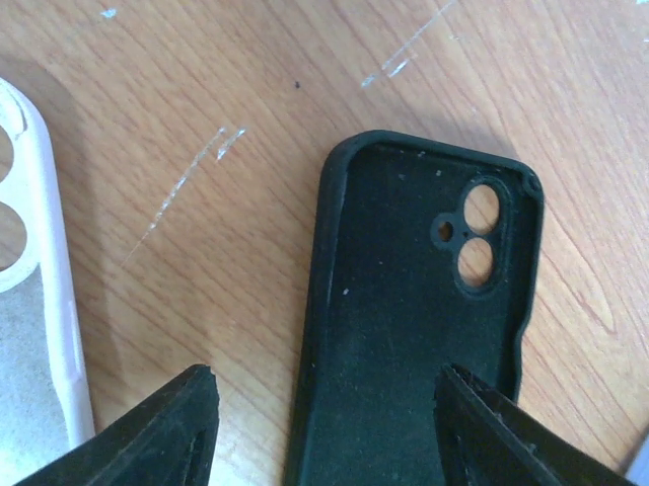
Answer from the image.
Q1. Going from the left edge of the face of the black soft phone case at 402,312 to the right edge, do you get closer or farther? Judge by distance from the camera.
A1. farther

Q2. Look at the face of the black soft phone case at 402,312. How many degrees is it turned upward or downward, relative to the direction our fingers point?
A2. up by 19 degrees

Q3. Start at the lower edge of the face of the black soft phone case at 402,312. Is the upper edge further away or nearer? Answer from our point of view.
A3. nearer

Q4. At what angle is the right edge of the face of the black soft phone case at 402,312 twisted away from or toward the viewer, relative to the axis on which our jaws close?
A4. away by 22 degrees

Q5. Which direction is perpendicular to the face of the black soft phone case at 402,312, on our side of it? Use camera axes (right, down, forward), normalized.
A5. x=0.37, y=0.09, z=-0.92

